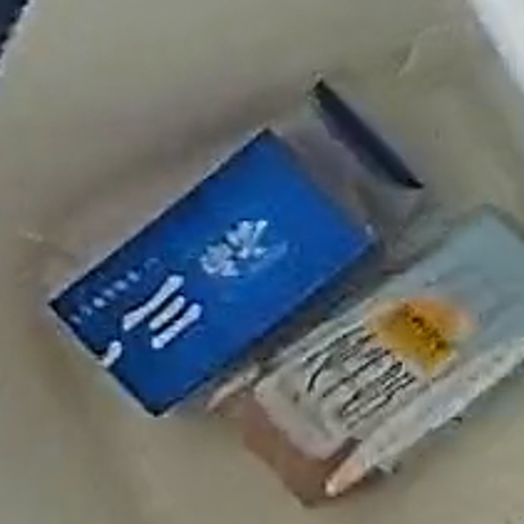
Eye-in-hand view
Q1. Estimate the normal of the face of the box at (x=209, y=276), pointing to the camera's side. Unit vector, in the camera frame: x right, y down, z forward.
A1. x=-0.21, y=0.00, z=-0.98

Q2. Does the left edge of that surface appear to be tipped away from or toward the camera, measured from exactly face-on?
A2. Away.

